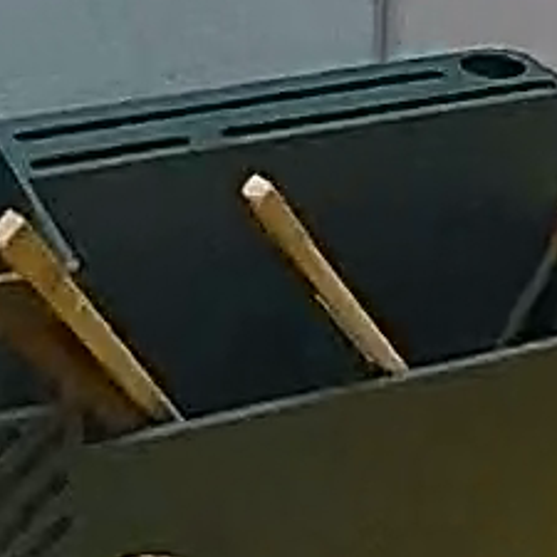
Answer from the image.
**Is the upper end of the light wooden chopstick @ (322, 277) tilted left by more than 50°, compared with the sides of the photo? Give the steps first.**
Ends: upper (245, 177); lower (398, 379)
Result: No

